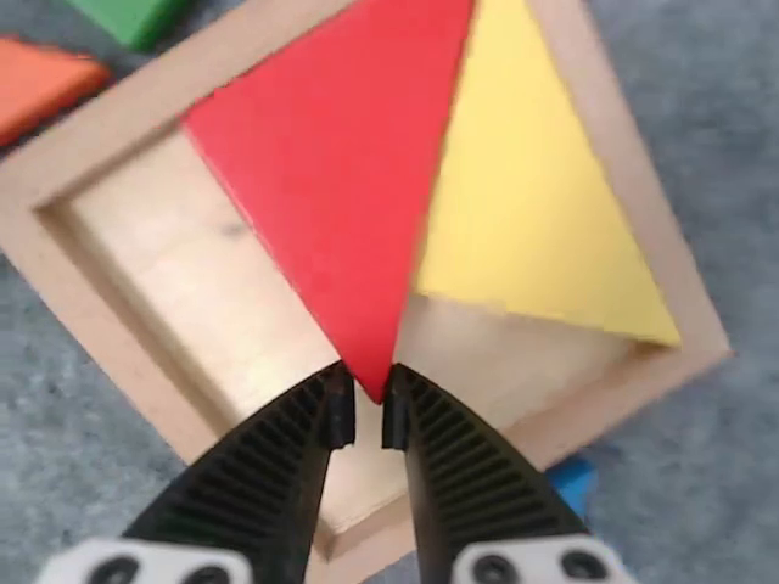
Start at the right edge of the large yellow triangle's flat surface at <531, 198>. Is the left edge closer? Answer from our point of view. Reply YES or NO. YES
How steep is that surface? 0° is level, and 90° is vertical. 2°
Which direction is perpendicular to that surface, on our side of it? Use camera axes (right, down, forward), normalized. (0.14, 0.23, -0.96)
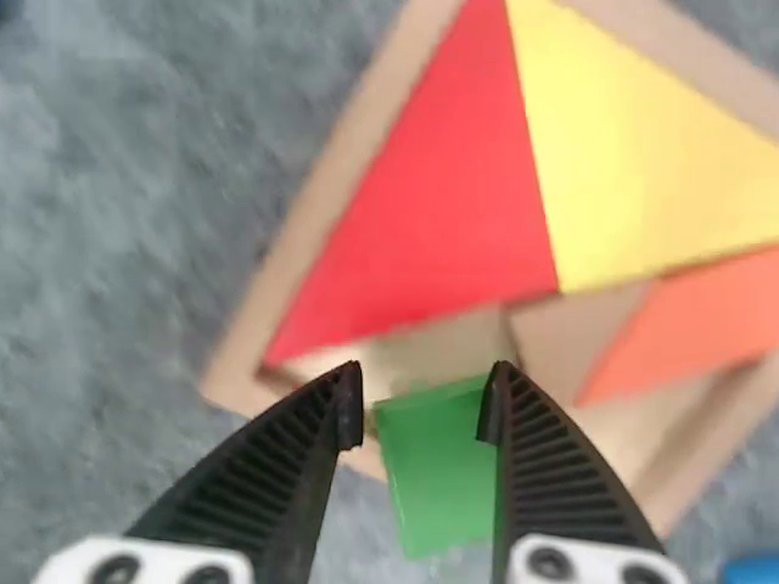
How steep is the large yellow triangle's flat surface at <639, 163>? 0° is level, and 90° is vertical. 4°
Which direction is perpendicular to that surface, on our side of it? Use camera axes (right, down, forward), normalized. (0.03, 0.22, -0.97)
